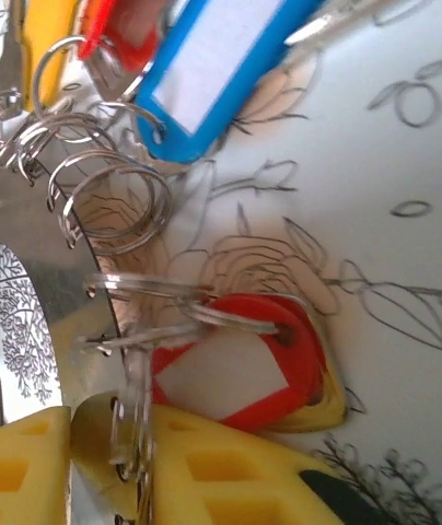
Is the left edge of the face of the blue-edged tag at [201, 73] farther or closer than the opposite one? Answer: Farther.
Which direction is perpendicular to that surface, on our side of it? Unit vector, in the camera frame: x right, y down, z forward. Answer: x=-0.54, y=0.10, z=-0.83
